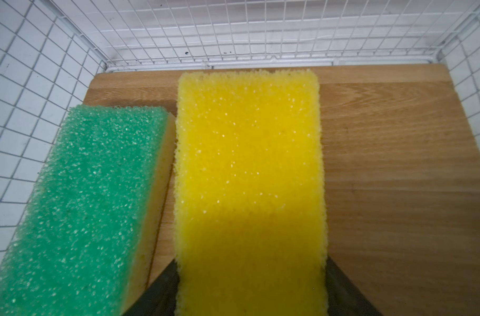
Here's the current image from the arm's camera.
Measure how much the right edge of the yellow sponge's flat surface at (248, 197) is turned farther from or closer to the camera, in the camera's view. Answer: closer by 2°
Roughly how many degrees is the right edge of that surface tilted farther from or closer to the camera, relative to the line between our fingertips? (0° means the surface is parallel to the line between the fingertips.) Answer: closer by 1°
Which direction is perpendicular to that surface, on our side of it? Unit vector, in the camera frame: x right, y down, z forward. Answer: x=-0.08, y=-0.06, z=-1.00
